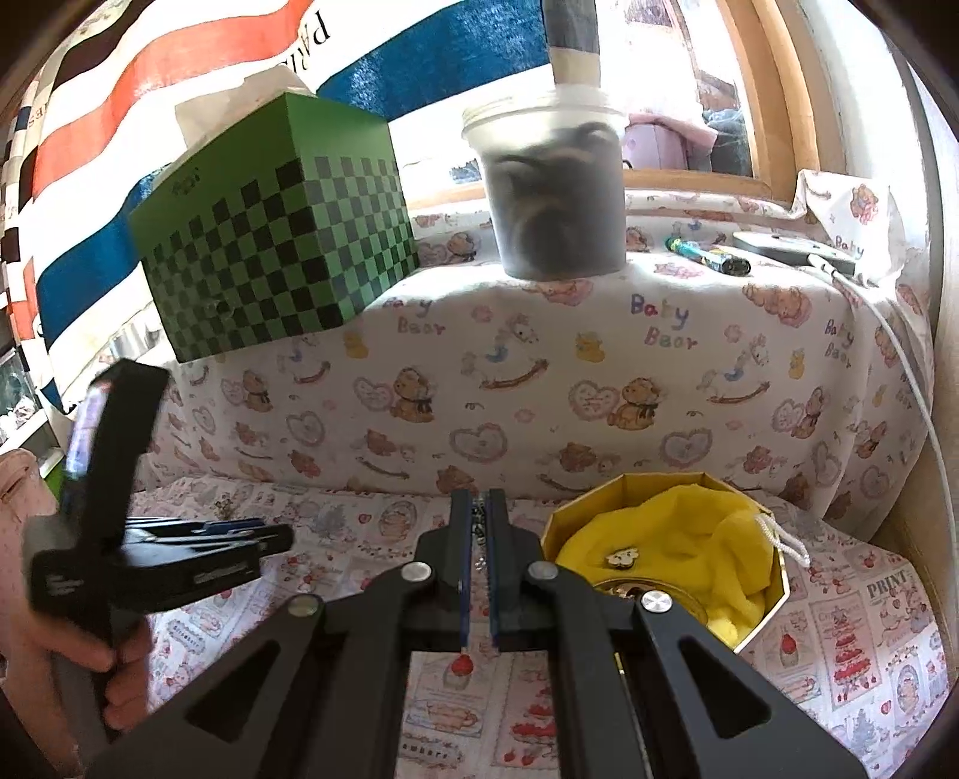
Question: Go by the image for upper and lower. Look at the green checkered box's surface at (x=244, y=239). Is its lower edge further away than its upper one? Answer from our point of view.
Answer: Yep.

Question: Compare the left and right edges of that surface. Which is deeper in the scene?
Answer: The left edge.

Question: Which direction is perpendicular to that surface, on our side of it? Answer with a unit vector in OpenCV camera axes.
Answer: x=-0.15, y=0.53, z=-0.83

